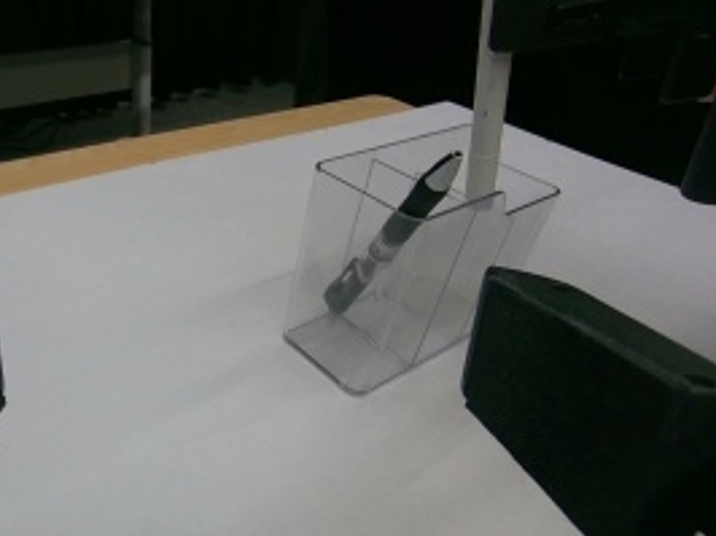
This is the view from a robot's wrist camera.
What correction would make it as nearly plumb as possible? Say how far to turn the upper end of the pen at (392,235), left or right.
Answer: Turn it left by 19 degrees.
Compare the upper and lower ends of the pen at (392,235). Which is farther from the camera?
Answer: Lower.
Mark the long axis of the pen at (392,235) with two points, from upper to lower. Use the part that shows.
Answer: (461,154) and (329,308)
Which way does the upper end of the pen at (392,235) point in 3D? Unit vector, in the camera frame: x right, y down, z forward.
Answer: x=0.47, y=-0.58, z=-0.66
